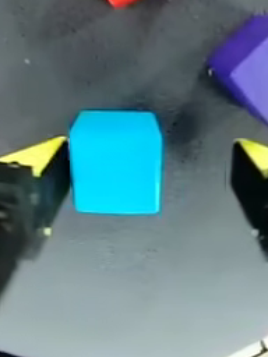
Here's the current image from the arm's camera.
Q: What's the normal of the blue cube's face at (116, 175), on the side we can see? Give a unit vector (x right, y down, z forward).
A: (0.02, 0.47, -0.88)
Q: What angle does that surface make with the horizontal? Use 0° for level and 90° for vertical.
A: 3°.
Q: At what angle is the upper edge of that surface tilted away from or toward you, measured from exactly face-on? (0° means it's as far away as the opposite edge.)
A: 27° toward.
